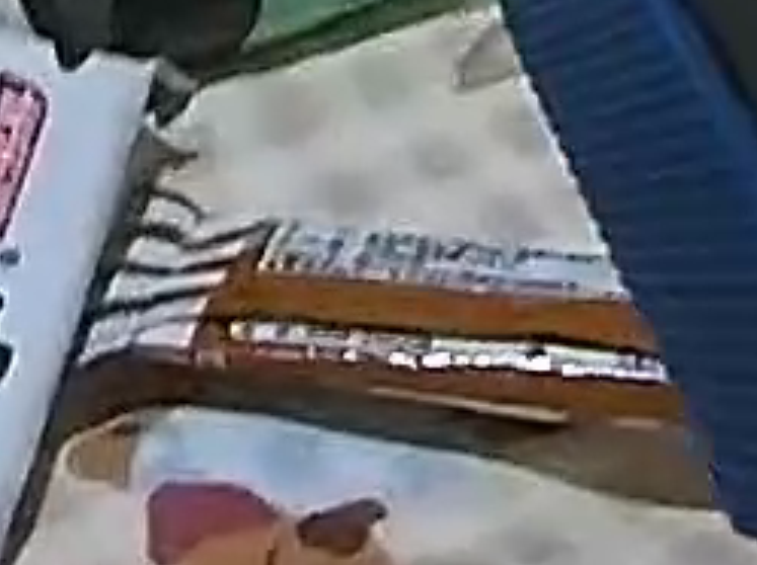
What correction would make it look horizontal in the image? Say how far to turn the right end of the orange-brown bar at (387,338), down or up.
turn it up by 7 degrees
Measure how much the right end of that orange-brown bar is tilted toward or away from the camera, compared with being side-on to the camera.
toward the camera by 6 degrees
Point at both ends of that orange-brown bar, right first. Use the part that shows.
(689,365) and (87,294)
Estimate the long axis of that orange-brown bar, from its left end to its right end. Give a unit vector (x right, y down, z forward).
(0.98, 0.15, -0.11)
